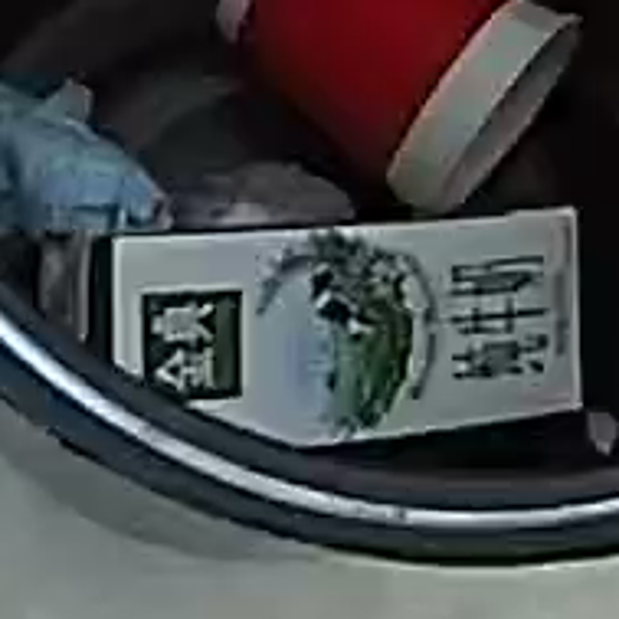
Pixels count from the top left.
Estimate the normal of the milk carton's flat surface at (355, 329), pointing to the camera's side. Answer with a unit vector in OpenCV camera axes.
[0.53, 0.05, -0.85]

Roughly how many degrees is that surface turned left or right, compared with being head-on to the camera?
right by 33 degrees

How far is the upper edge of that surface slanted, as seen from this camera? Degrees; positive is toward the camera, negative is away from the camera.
4

